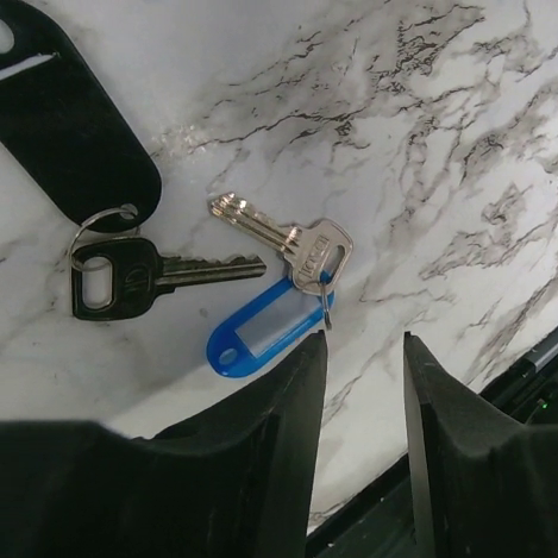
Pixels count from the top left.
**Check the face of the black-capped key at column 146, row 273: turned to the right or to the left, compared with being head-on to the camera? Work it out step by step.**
Normal (right, down, forward): [0.50, 0.47, -0.73]
Result: right

